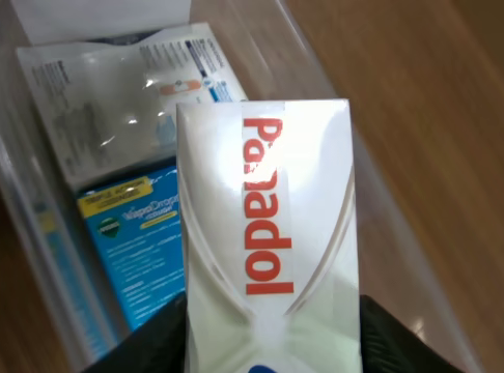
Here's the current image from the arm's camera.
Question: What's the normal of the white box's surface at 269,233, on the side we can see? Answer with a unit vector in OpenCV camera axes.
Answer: [0.00, -0.16, -0.99]

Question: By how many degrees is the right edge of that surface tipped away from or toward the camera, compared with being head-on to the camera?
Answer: 3 deg away

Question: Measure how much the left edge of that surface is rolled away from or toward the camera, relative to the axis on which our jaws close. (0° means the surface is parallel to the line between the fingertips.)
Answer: 5 deg toward

